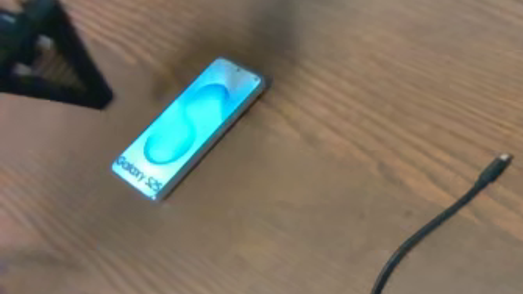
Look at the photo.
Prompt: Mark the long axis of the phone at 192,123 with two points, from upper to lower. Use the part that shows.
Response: 247,63 and 133,187

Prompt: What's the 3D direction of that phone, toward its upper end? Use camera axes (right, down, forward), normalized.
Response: x=0.62, y=-0.77, z=0.14

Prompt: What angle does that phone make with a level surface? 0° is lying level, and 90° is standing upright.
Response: 1°

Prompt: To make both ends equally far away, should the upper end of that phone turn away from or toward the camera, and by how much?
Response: Turn it 6° toward the camera

